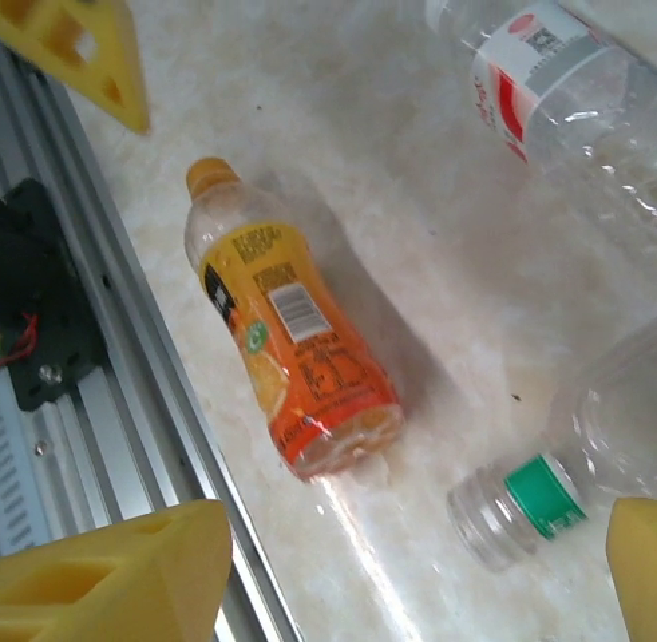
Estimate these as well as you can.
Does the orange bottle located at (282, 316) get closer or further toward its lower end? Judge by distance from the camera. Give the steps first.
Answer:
Ends: lower (352, 463); upper (207, 157)
Axis, upper to lower (right, down, forward): x=0.39, y=0.76, z=-0.52
Result: Closer
